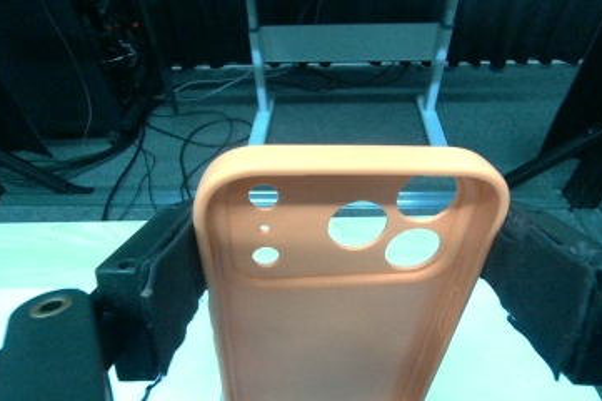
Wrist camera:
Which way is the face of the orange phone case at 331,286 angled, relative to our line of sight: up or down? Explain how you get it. Normal (right, down, forward): (0.04, 0.48, -0.88)
Result: Down.
